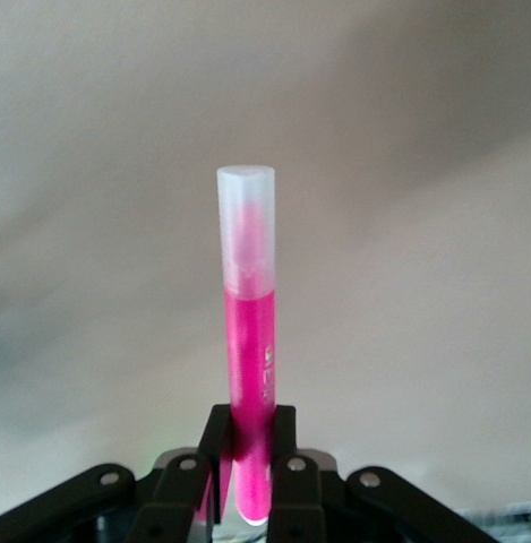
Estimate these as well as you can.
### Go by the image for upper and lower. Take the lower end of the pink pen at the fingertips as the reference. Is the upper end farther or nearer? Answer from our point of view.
nearer

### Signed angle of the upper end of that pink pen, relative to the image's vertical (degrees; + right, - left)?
-1

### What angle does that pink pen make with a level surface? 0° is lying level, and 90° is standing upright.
28°

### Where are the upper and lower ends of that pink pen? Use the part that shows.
column 248, row 165 and column 255, row 524

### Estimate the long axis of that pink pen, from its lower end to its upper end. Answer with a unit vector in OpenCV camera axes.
[-0.01, -0.94, -0.33]

